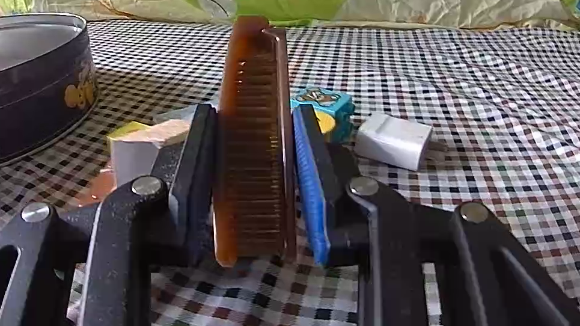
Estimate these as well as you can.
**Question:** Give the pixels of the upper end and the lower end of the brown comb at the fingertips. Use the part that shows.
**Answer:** 259,16 and 252,267

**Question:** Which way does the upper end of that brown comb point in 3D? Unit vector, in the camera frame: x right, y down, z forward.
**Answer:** x=-0.02, y=-0.92, z=0.39

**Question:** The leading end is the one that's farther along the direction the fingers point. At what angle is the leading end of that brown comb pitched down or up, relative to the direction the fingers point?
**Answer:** 30° up

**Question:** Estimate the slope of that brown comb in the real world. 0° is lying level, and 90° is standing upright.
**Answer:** 31°

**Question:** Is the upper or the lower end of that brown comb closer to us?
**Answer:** the lower end

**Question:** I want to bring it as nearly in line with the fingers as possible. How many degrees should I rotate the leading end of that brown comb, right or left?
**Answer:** turn it 2° left

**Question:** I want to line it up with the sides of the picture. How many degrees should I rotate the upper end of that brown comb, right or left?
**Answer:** turn it 2° left

